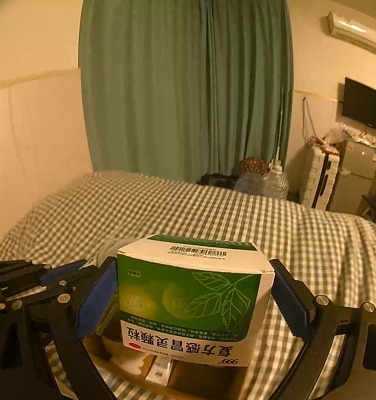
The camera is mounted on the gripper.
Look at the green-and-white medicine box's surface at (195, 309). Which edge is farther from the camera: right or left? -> Left.
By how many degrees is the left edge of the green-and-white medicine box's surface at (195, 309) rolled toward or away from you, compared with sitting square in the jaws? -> 8° away.
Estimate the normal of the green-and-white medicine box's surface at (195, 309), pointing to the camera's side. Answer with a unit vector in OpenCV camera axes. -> x=-0.16, y=-0.06, z=-0.98
